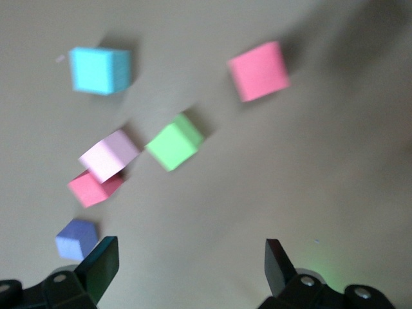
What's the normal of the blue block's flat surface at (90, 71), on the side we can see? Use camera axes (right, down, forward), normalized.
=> x=-0.18, y=0.39, z=-0.90
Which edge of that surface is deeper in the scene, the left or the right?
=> the left edge
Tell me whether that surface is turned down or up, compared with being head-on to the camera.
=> down
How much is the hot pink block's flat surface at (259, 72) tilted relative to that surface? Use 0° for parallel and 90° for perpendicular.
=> 1 degree
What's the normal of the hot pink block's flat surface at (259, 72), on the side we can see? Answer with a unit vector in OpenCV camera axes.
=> x=-0.17, y=0.41, z=-0.90
